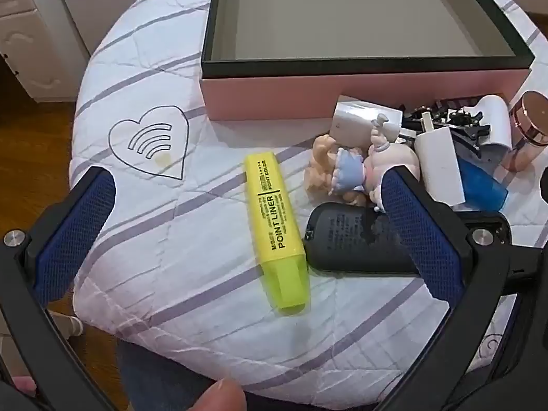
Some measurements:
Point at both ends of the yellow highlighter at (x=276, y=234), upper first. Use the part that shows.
(x=258, y=152) and (x=293, y=314)
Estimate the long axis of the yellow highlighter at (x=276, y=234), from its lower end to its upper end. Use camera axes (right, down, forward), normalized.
[-0.20, -0.91, 0.36]
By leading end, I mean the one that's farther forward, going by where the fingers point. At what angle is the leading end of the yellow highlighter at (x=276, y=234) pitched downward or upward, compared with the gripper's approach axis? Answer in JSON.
{"direction": "up", "degrees": 29}
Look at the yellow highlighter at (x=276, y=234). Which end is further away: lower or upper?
Upper.
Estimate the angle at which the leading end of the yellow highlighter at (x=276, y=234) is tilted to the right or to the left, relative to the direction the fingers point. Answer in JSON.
{"direction": "left", "degrees": 10}
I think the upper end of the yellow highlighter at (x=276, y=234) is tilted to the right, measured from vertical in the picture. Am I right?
Nope.
